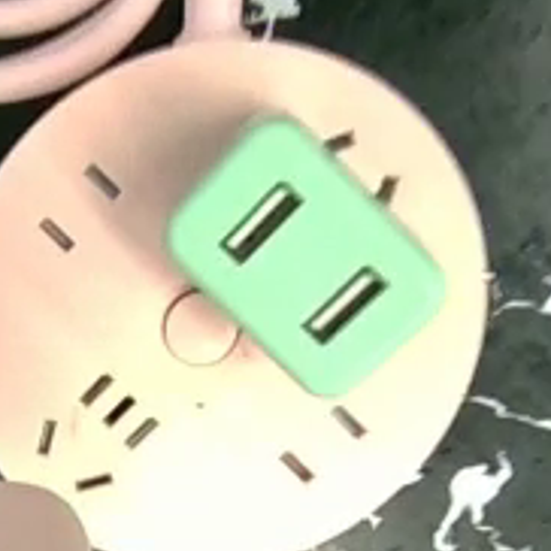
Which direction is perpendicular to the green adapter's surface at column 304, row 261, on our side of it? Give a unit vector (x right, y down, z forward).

[0.04, 0.14, -0.99]

